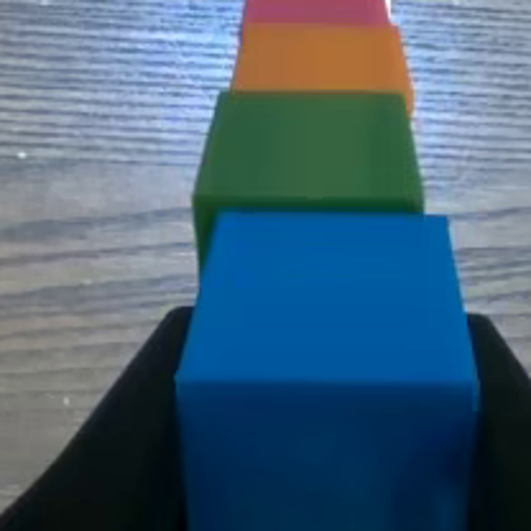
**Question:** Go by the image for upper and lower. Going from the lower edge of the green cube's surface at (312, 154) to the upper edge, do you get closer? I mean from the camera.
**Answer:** no

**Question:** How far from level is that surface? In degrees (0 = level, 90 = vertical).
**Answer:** 83 deg

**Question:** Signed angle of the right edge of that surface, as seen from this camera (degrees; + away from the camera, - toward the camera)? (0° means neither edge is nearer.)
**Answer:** -2

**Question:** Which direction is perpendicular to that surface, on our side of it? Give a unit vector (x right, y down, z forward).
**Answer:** [-0.05, -0.72, -0.69]

